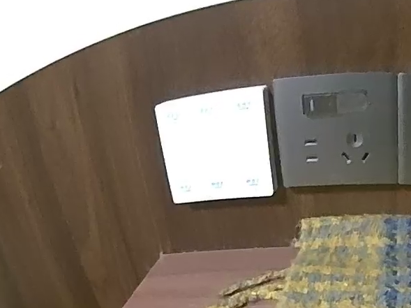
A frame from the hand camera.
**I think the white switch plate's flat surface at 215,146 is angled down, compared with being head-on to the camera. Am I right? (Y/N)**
Y

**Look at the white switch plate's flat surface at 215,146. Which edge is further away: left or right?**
The left edge.

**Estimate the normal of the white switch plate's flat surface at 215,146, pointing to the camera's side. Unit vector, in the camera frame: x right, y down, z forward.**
(-0.38, 0.29, -0.88)

